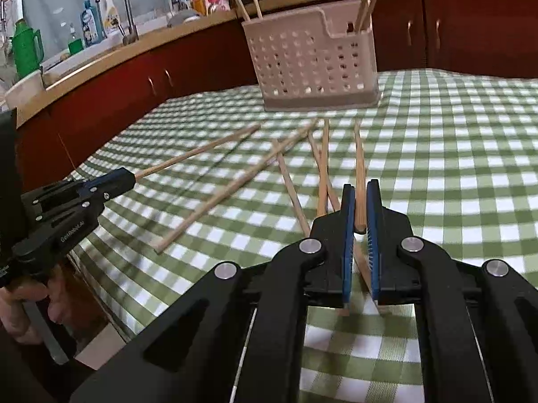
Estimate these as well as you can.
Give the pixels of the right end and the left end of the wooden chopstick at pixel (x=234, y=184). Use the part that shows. (x=317, y=120) and (x=154, y=250)
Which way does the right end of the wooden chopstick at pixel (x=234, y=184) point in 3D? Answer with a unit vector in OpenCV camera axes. (0.69, -0.62, 0.37)
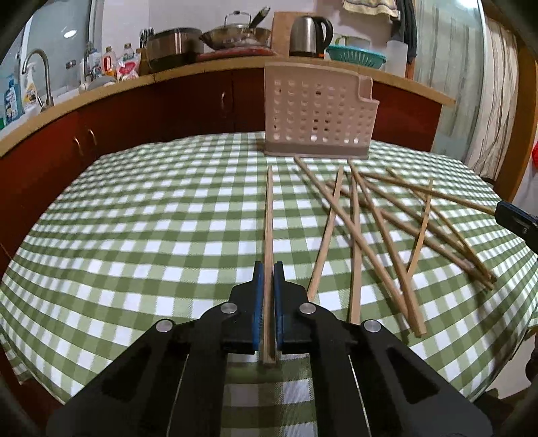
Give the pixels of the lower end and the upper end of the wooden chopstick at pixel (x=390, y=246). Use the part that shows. (x=420, y=336) and (x=347, y=159)
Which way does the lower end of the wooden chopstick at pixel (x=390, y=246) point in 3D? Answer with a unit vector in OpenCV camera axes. (-0.09, 0.63, -0.77)
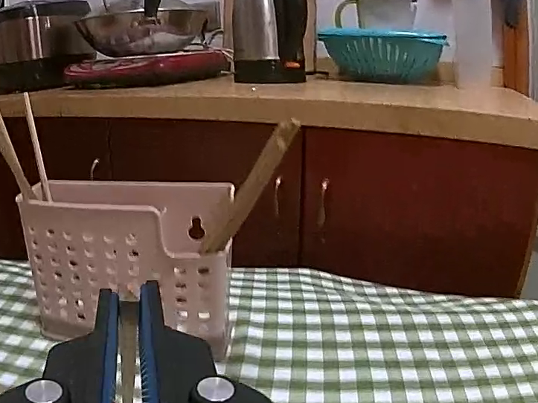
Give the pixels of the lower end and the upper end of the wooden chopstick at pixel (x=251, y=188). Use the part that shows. (x=206, y=256) and (x=294, y=118)
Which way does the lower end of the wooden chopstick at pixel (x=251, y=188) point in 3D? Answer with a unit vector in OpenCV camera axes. (-0.43, 0.59, 0.69)
